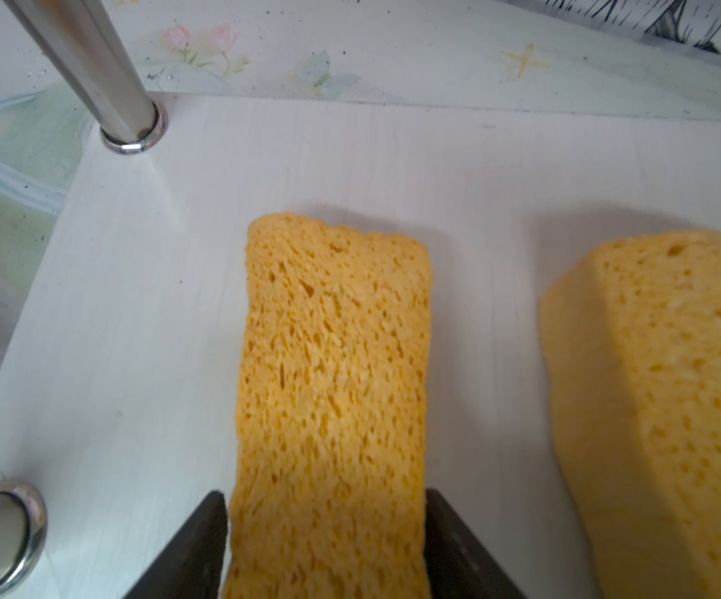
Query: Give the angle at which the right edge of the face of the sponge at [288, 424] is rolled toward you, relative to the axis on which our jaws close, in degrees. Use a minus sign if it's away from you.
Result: 3
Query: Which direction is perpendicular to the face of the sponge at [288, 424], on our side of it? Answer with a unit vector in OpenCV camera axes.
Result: (0.06, -0.37, -0.93)
